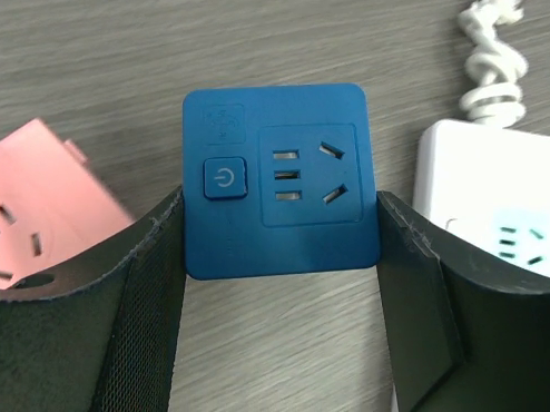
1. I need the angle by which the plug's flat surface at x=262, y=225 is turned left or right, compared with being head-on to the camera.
0 degrees.
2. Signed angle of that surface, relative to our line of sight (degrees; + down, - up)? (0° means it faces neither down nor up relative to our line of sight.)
-5
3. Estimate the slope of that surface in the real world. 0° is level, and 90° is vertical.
11 degrees.
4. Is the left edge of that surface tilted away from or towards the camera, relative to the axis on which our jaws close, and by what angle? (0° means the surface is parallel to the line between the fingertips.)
4 degrees towards the camera.
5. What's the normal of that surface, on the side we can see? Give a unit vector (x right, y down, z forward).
[0.04, -0.13, -0.99]
